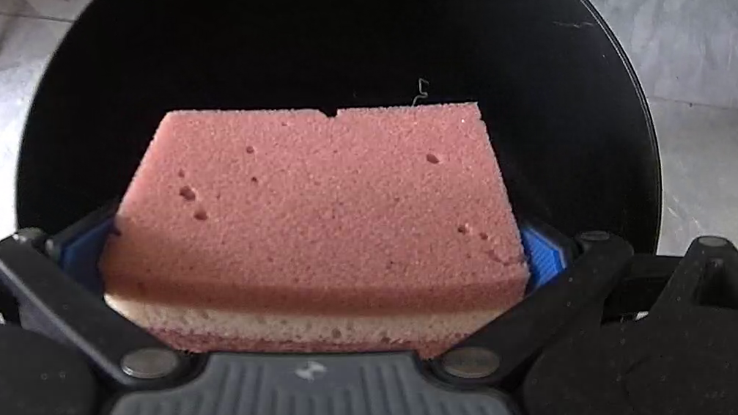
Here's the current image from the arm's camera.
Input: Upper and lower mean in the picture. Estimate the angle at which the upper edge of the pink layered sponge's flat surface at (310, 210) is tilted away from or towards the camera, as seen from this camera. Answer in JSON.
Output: {"direction": "away", "degrees": 45}
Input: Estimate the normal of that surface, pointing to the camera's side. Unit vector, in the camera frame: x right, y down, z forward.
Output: (0.01, -0.71, -0.71)
